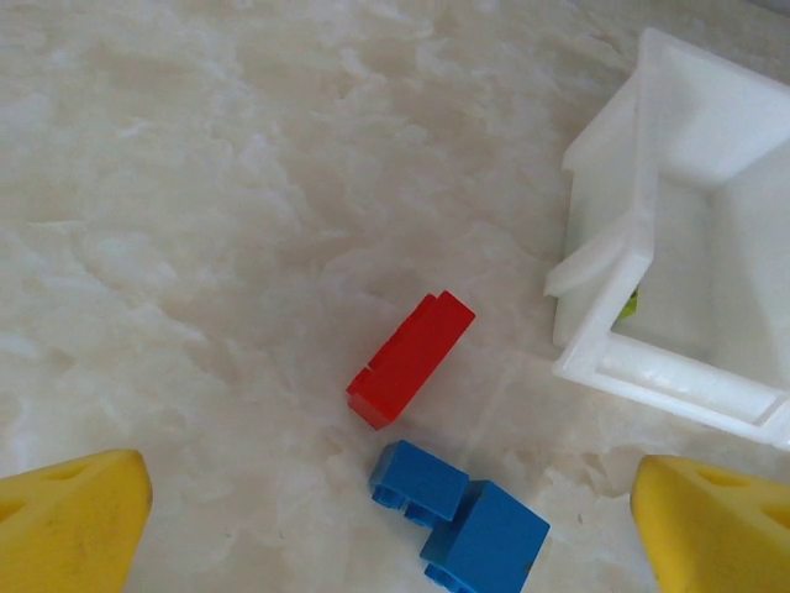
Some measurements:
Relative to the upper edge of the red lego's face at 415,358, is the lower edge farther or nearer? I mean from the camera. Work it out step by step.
Normal (right, down, forward): (0.21, -0.36, -0.91)
Result: nearer
